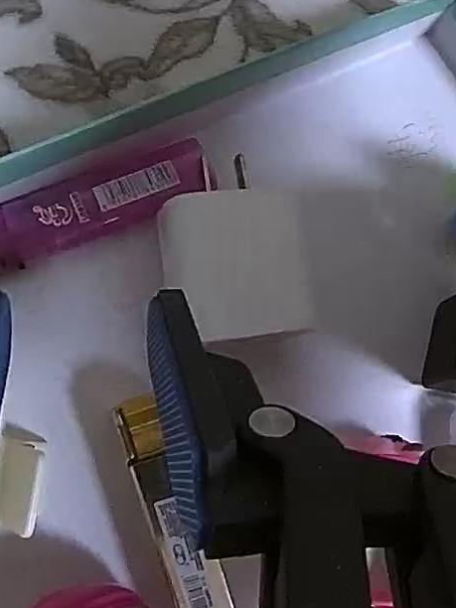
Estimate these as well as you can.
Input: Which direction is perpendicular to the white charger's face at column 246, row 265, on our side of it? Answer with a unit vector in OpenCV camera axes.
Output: x=0.27, y=-0.13, z=-0.95
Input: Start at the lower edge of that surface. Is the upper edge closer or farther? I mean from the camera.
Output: Farther
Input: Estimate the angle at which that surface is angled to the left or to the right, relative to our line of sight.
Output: 18 deg right
